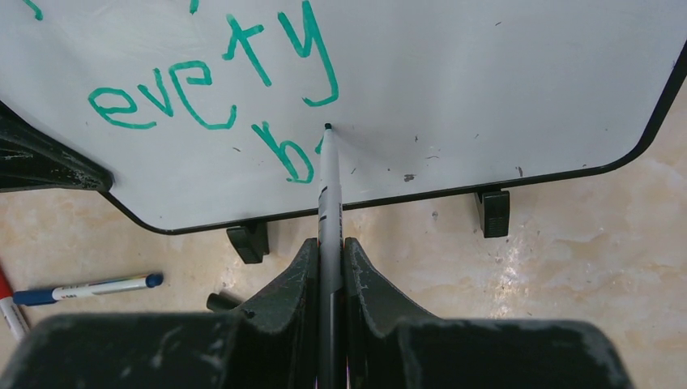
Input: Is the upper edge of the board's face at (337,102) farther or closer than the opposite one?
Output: closer
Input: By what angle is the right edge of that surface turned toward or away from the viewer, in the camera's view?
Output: toward the viewer by 3°
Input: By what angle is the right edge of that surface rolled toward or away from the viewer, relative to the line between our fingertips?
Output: toward the viewer by 2°
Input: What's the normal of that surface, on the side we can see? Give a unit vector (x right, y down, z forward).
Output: x=-0.03, y=0.75, z=-0.66
